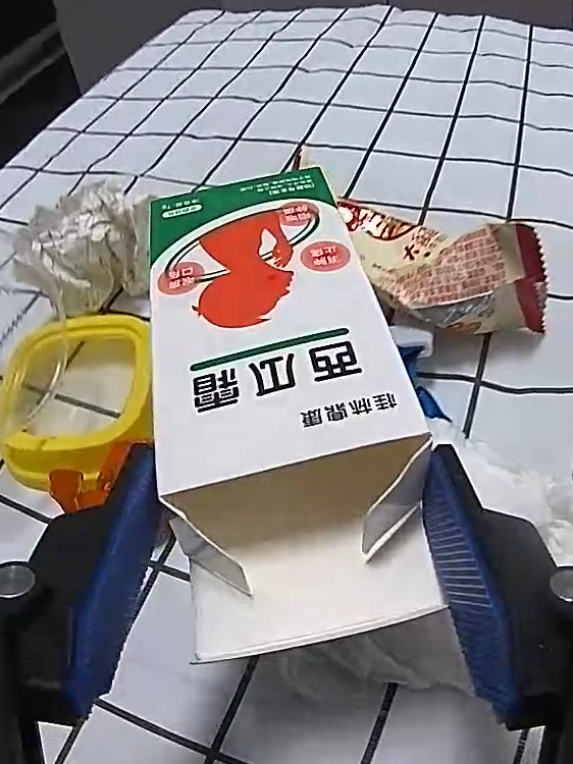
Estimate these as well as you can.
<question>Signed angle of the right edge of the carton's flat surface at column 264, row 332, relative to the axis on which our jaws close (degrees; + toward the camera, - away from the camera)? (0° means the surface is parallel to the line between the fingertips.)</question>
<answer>11</answer>
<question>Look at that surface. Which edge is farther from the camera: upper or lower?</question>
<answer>Upper.</answer>
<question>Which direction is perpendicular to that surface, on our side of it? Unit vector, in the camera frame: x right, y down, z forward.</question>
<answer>[-0.19, -0.64, -0.74]</answer>
